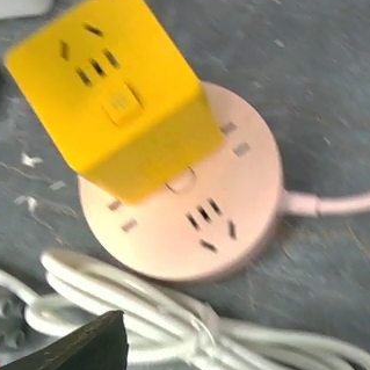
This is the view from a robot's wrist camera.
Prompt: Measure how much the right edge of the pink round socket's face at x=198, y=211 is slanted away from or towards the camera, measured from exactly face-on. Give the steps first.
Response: Normal (right, down, forward): [-0.22, -0.27, -0.94]
Result: towards by 12 deg

